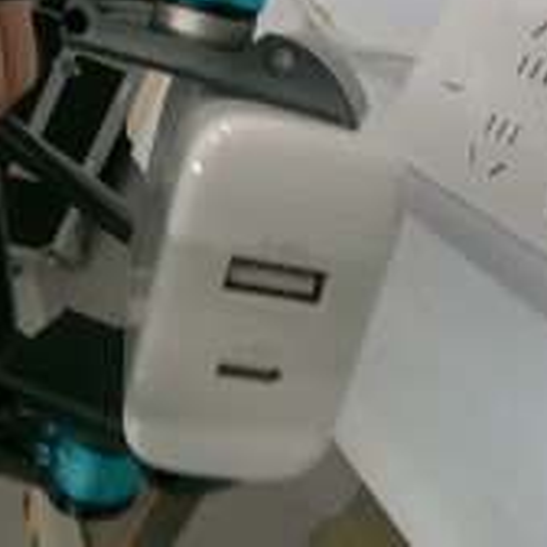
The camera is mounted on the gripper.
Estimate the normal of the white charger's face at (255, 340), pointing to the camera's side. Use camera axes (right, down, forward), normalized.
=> [0.11, 0.48, -0.87]
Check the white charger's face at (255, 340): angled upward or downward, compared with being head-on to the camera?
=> Downward
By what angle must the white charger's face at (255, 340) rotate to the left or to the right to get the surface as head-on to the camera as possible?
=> Turn it to the left by 6 deg
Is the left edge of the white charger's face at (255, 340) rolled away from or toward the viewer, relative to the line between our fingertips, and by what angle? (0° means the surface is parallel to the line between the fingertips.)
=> Toward the viewer by 4 deg
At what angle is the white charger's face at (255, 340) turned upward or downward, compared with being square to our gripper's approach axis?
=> Downward by 1 deg
